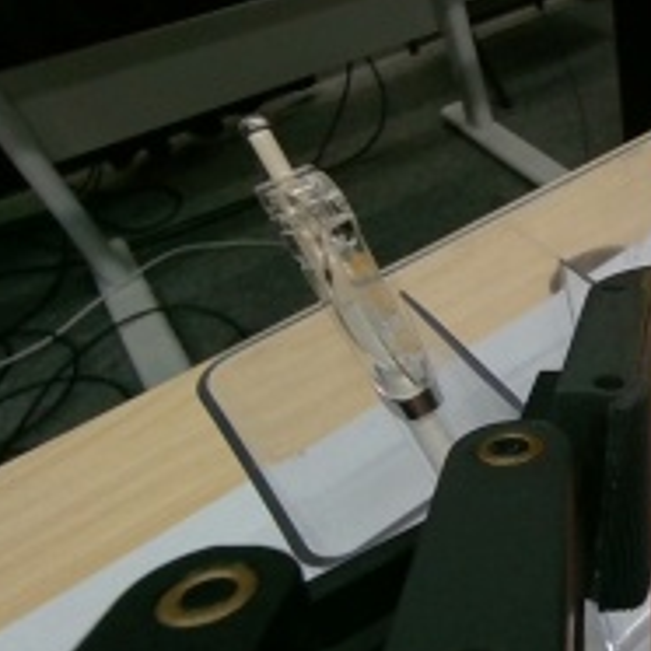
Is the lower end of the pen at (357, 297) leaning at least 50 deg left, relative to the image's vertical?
no

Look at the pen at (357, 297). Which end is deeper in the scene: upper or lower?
the lower end

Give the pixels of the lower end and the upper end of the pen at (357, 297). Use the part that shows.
(451, 460) and (253, 117)

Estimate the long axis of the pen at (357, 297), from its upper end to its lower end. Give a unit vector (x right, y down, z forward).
[0.47, 0.86, 0.18]

